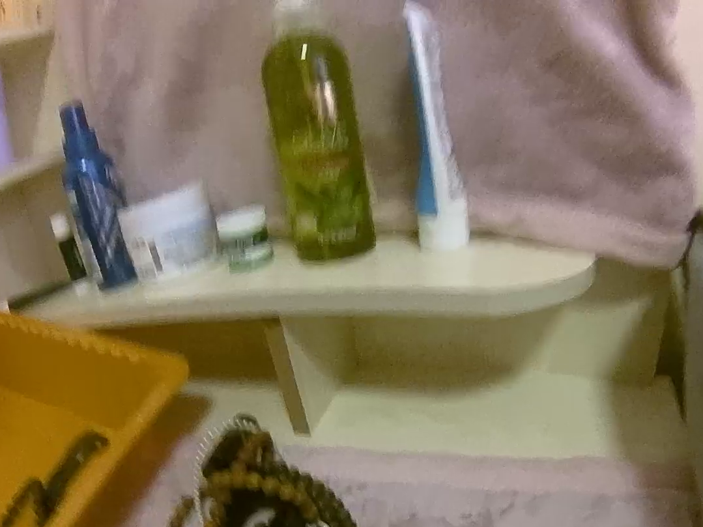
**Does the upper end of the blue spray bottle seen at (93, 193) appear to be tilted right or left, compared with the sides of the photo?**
left

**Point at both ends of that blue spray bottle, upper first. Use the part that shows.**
(69, 102) and (122, 285)

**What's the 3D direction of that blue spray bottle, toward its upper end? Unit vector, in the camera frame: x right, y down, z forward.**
(-0.21, -0.96, -0.20)

